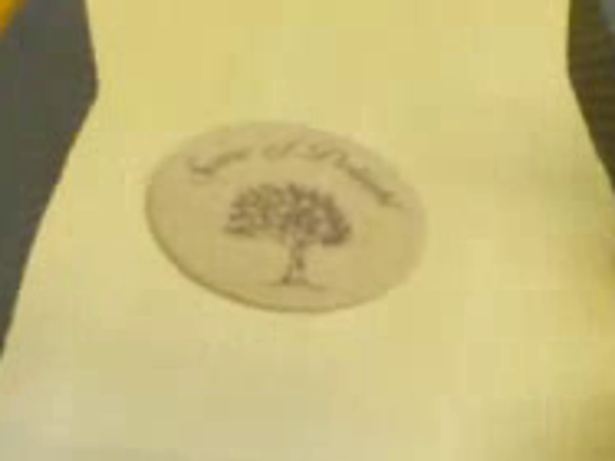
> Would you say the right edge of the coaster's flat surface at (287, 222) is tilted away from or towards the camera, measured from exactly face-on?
Away
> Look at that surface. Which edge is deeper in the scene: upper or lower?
Upper
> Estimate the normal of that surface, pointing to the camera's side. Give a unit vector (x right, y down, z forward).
(0.32, -0.42, -0.85)
